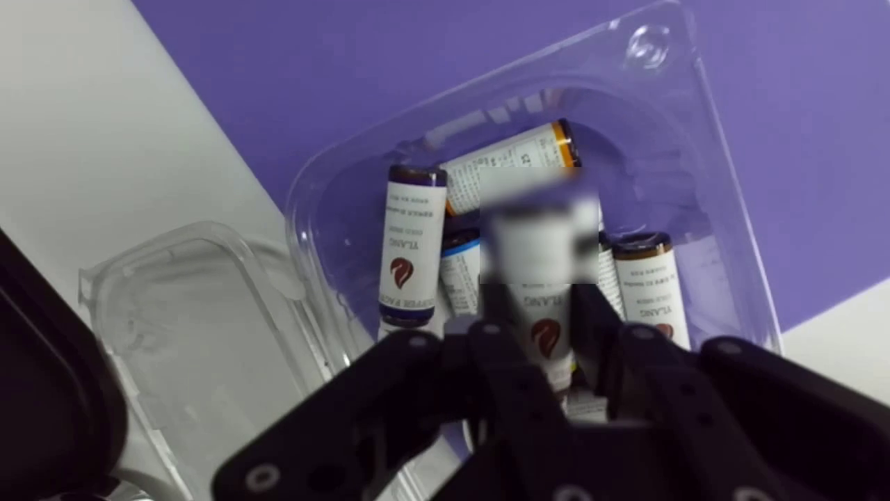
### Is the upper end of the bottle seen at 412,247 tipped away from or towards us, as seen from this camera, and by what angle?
6 deg towards us

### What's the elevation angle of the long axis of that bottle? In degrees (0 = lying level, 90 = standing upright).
7 deg

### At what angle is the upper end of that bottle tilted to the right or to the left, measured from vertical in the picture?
5 deg to the right

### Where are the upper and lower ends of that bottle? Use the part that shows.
419,166 and 405,327

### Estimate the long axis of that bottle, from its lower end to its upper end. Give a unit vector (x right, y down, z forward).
x=0.09, y=-0.99, z=-0.10

